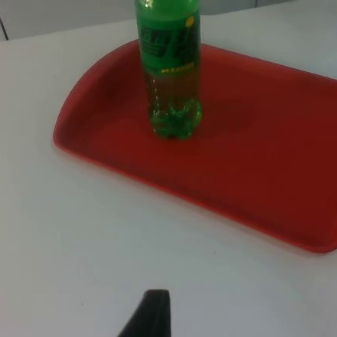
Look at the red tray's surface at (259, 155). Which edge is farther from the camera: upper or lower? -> upper
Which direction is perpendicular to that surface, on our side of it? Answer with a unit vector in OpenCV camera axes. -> [-0.06, -0.67, -0.74]
